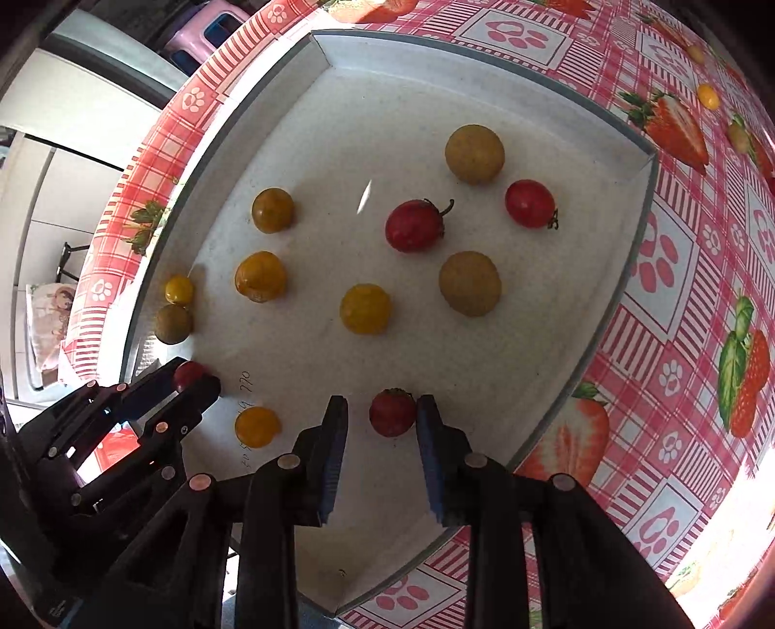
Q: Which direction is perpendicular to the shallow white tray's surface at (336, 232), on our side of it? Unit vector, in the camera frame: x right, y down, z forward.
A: (-0.23, -0.06, -0.97)
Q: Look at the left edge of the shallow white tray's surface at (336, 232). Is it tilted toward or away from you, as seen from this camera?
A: Away from me
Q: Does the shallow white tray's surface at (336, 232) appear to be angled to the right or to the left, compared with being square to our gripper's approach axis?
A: To the left
